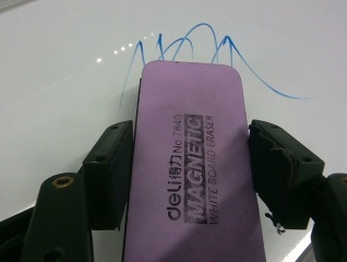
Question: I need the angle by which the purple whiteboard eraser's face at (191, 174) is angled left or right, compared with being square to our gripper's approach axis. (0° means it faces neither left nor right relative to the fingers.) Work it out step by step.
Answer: Normal (right, down, forward): [0.07, -0.45, -0.89]
Fingers: [-0.02, -0.30, 0.95]
Result: 4 deg right

